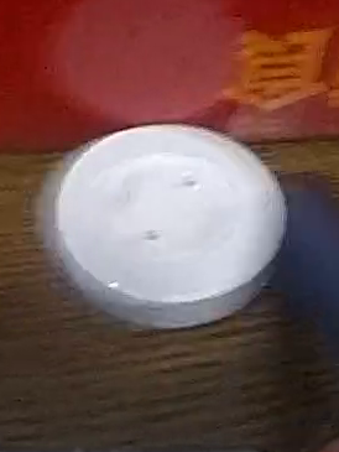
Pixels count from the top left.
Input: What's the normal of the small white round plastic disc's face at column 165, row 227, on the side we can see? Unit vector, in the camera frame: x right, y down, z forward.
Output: [-0.01, -0.49, -0.87]
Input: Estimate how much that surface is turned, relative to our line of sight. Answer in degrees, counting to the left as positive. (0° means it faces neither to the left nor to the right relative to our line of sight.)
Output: 1
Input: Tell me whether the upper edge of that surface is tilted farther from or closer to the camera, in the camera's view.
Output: Farther
